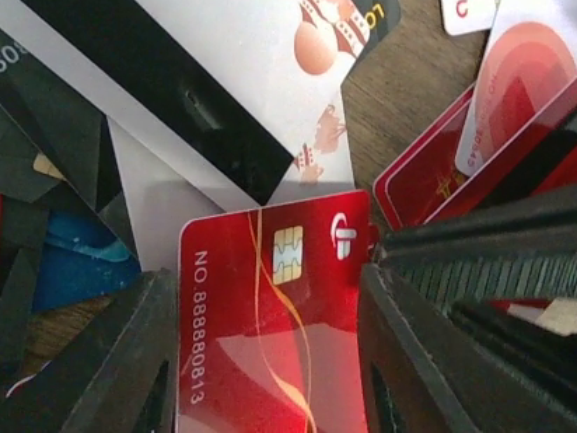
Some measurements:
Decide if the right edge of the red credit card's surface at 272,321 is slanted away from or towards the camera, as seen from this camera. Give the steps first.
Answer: Normal (right, down, forward): [0.64, 0.21, -0.74]
Result: away
